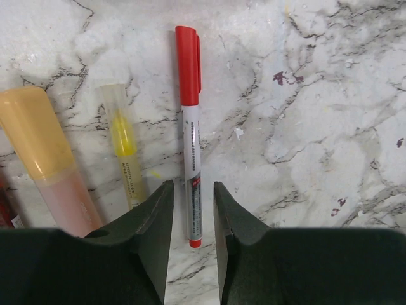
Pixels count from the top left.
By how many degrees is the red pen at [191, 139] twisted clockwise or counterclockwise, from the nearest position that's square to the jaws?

CCW by 1 deg

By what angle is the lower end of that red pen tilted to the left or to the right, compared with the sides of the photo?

right by 2 deg

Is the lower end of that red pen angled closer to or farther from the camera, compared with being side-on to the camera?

farther

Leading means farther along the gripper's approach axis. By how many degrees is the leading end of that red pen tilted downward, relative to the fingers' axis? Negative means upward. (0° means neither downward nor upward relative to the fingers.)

-58

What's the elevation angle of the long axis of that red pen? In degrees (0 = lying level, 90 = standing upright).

0 deg

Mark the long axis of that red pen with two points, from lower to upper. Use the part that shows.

[195, 247] and [188, 25]

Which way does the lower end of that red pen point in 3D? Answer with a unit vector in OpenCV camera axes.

x=0.02, y=0.95, z=0.30

